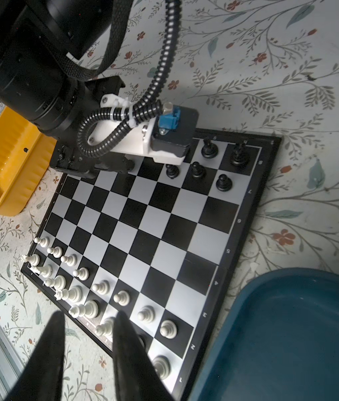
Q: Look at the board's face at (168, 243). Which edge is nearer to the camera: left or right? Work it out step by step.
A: Normal (right, down, forward): [-0.24, -0.30, -0.92]
Result: Right.
